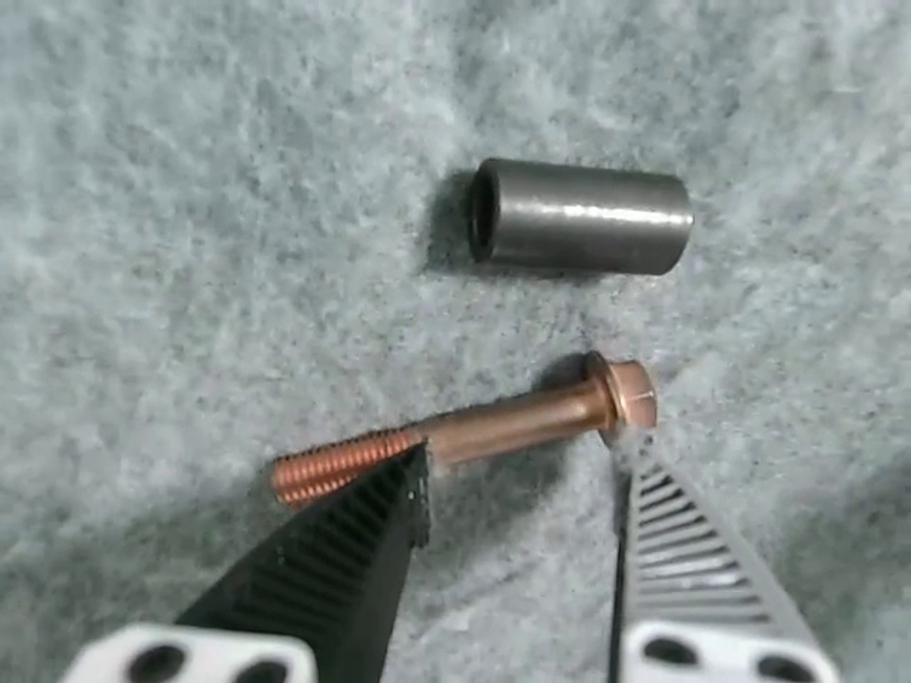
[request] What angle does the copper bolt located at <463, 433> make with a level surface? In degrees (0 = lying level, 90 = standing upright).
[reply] 3°
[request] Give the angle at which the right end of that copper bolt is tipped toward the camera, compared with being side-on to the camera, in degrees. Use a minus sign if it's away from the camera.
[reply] -6
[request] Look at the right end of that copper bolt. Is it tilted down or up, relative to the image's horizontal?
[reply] up
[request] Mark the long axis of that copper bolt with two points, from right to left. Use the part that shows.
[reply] <653, 390> and <270, 476>
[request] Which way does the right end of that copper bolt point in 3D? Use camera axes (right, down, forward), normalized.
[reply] [0.97, -0.20, 0.12]
